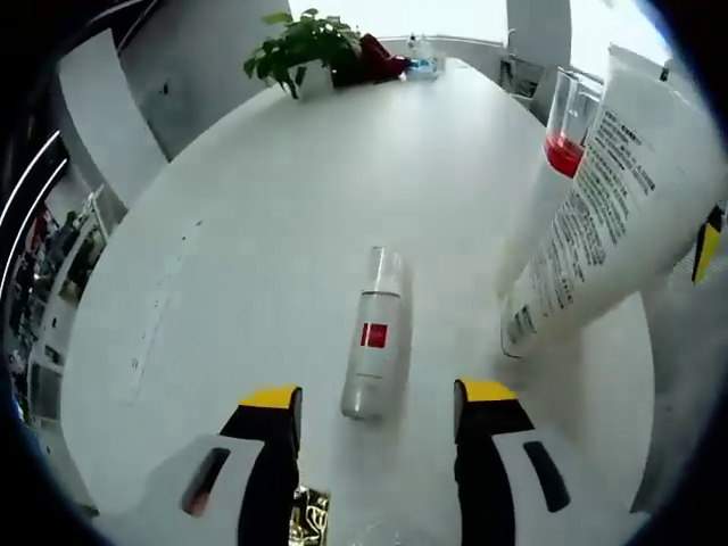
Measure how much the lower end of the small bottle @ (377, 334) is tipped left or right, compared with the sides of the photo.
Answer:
left by 7°
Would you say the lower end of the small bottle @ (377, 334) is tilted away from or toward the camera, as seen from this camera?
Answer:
toward the camera
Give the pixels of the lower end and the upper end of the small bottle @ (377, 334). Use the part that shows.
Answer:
(365, 420) and (388, 247)
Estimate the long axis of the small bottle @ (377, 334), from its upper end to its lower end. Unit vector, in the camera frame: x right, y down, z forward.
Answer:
[-0.15, 0.84, -0.52]
